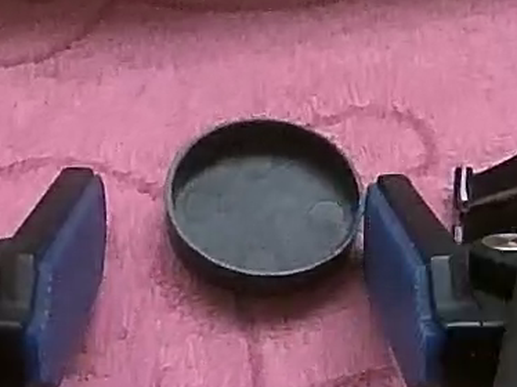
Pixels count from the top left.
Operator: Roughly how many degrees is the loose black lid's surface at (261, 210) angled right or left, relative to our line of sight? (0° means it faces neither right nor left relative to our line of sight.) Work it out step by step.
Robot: Normal (right, down, forward): [0.00, -0.46, -0.89]
Result: 0°
